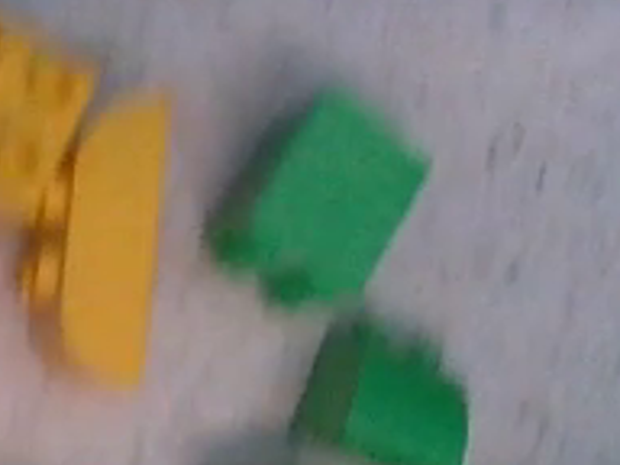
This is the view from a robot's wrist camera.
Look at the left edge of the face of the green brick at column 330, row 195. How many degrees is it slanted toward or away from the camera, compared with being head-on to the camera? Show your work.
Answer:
Normal (right, down, forward): [0.41, -0.13, -0.91]
Result: toward by 25°
